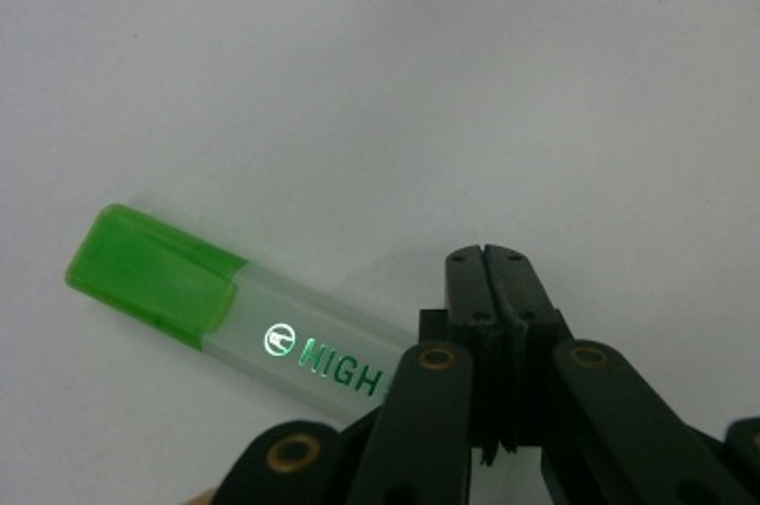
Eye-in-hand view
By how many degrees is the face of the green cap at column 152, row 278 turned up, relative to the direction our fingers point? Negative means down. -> 25
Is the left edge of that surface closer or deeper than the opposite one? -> deeper
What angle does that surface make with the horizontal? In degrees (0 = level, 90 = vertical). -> 4°
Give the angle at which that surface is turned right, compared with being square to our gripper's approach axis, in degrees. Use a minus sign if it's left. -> 2
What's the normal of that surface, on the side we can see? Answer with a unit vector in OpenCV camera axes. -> (-0.11, -0.13, -0.99)
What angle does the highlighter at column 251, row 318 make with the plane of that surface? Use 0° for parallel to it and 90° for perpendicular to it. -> 7°
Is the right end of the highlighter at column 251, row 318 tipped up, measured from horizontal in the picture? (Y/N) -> N
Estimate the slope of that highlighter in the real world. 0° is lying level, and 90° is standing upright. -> 11°
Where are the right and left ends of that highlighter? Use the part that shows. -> column 391, row 385 and column 81, row 237
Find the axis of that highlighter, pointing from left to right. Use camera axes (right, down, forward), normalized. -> (0.89, 0.45, -0.04)
